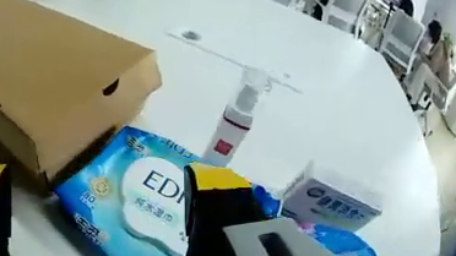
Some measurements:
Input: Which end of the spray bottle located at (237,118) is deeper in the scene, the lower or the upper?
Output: The lower end.
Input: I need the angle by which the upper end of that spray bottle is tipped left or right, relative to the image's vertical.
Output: 27° right.
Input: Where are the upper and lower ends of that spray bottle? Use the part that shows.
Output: (259,70) and (211,164)
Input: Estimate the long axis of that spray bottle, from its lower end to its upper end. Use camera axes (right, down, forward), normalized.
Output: x=0.40, y=-0.75, z=-0.53
